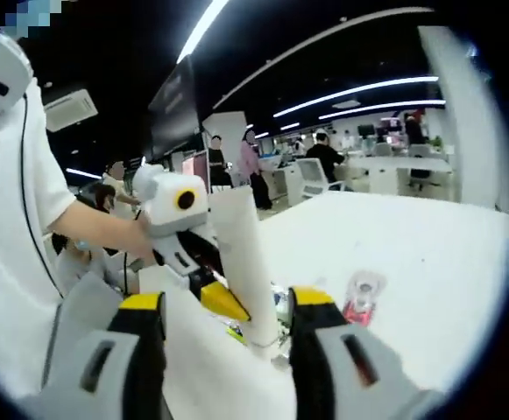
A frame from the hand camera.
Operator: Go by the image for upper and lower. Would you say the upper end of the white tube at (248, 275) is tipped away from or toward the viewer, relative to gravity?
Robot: away
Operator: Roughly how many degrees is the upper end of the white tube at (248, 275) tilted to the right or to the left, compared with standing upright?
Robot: left by 2 degrees
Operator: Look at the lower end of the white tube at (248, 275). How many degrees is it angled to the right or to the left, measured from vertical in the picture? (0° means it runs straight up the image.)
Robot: right by 15 degrees
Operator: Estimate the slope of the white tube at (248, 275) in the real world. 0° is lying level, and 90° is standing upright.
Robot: 77 degrees
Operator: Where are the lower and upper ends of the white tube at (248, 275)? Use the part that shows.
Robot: (269, 358) and (226, 190)
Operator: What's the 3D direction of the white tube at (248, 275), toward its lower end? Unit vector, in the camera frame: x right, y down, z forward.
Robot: x=0.25, y=0.97, z=0.06
